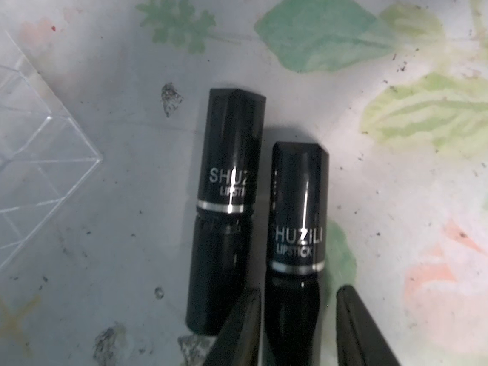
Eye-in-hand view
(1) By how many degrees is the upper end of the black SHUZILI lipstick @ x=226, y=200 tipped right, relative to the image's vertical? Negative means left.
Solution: 7
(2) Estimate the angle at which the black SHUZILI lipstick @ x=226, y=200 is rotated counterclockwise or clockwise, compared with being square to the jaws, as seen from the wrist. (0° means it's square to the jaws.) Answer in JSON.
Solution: {"direction": "clockwise", "degrees": 8}
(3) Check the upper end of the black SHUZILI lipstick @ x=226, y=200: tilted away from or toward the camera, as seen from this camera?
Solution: Toward
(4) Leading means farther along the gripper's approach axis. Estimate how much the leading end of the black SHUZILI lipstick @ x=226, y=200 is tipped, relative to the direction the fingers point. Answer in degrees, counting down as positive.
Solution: -60
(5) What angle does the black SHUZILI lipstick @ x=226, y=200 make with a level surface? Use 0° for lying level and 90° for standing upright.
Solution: 2 degrees
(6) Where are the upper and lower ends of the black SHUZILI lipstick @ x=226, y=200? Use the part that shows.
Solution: x=240, y=89 and x=210, y=335
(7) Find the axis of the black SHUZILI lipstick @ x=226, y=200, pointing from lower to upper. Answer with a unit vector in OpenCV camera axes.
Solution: x=0.11, y=-0.99, z=-0.13
